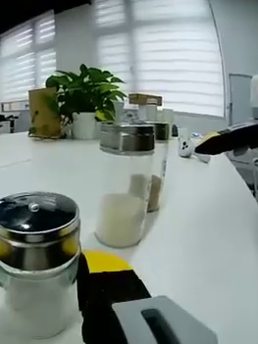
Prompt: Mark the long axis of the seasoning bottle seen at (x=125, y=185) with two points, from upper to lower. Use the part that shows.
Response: (x=128, y=123) and (x=116, y=247)

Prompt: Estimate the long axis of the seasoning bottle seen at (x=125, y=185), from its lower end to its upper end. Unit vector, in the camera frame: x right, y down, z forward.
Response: [0.07, -0.96, -0.28]

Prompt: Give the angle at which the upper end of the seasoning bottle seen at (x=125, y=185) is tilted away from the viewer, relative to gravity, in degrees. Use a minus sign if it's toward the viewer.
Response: 0

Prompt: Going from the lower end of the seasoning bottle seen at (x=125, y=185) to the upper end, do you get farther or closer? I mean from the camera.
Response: closer

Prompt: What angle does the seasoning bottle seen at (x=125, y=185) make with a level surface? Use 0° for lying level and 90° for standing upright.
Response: 89°

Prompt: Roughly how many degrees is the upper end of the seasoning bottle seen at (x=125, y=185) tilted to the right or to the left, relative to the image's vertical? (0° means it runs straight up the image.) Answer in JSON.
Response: {"direction": "right", "degrees": 5}

